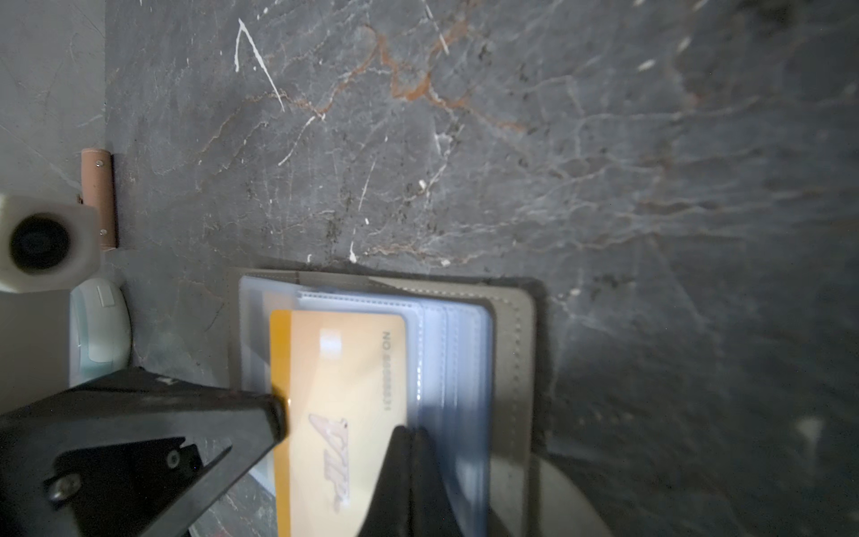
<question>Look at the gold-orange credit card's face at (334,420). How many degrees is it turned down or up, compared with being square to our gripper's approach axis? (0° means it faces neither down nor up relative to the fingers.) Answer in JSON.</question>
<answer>{"direction": "up", "degrees": 24}</answer>
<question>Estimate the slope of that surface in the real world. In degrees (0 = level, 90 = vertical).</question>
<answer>8°</answer>
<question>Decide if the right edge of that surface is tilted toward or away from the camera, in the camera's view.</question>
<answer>Toward</answer>
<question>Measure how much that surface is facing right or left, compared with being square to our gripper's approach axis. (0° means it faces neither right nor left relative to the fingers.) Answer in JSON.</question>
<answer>{"direction": "left", "degrees": 30}</answer>
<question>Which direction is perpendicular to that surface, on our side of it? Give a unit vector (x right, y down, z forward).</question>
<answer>[-0.42, 0.03, -0.91]</answer>
